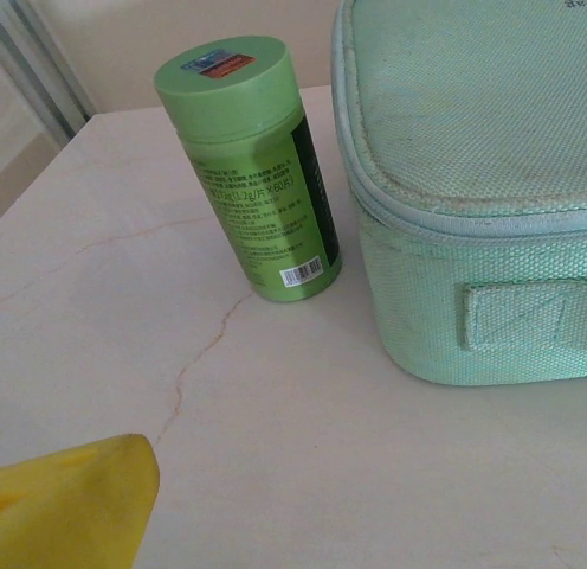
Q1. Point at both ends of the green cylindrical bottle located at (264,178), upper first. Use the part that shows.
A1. (214,42) and (307,297)

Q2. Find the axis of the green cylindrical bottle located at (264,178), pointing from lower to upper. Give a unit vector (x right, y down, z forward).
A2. x=-0.27, y=-0.70, z=-0.66

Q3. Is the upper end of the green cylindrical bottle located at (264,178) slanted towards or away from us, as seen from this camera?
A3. towards

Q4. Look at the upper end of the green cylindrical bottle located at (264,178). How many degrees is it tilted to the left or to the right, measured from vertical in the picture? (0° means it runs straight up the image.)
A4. left by 20 degrees

